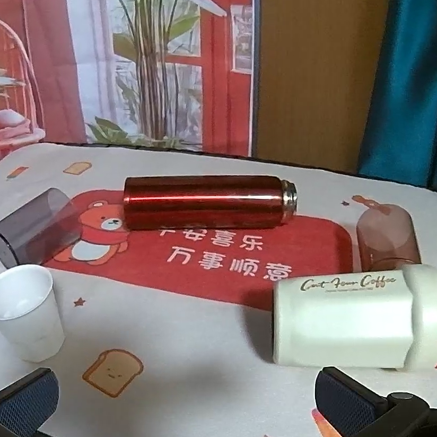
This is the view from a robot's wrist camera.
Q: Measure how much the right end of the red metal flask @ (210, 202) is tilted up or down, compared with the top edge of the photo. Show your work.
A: Ends: right (296, 205); left (123, 202)
Result: down by 1°
